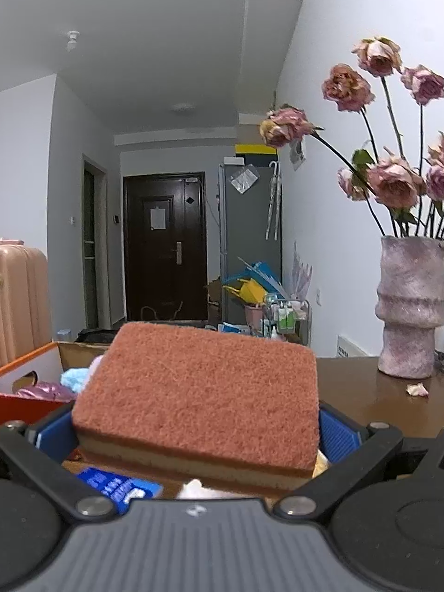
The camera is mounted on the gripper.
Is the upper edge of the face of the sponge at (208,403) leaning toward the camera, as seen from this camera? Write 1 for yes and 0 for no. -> 0
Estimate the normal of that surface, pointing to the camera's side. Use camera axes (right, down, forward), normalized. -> (0.09, -0.82, -0.56)
